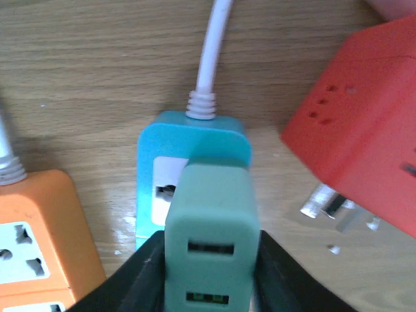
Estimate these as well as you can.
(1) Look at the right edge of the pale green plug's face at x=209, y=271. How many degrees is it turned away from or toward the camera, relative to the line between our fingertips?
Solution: toward by 3°
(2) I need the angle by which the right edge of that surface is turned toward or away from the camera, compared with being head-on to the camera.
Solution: toward by 5°
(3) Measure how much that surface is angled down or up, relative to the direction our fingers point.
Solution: up by 10°
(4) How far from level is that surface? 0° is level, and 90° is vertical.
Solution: 3°
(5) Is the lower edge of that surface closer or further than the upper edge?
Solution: further
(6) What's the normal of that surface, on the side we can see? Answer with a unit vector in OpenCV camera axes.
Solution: [-0.07, 0.28, -0.96]
